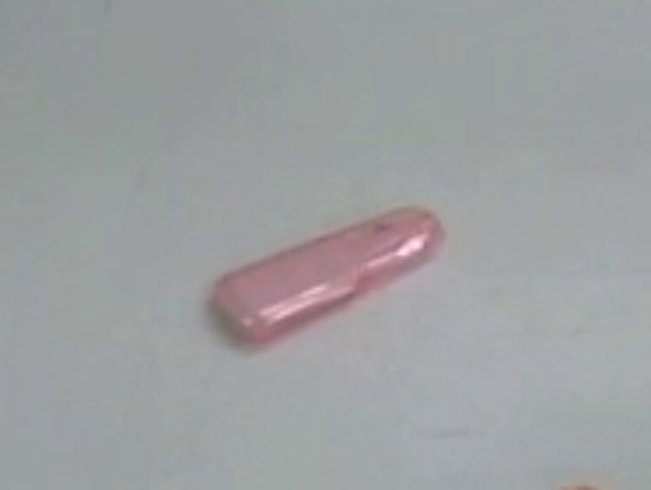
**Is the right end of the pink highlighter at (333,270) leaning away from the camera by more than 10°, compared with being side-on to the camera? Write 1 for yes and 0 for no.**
1

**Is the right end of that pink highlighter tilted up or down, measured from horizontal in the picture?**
Up

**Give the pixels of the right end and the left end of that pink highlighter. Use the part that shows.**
(439,223) and (221,321)

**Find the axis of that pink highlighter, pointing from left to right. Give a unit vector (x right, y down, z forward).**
x=0.82, y=-0.40, z=0.42

